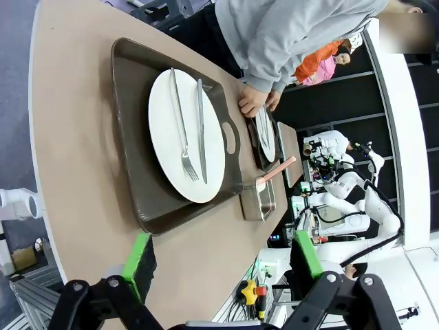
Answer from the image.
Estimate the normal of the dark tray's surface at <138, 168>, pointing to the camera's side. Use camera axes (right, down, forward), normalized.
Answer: [0.86, -0.16, -0.49]
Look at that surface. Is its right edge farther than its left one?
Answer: yes
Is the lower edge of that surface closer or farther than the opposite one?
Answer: closer
